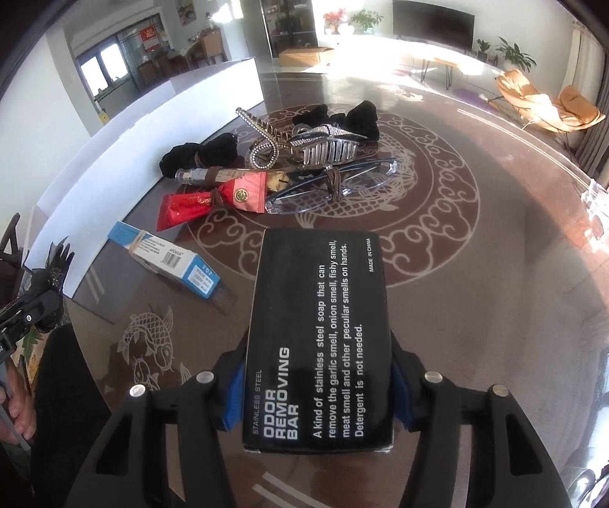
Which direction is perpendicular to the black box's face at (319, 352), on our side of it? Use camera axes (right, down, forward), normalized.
x=-0.03, y=-0.56, z=-0.83

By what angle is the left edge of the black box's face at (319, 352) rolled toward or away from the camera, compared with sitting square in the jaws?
0 degrees

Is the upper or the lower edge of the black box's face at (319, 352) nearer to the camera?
Lower

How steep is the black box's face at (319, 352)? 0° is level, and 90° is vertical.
7 degrees

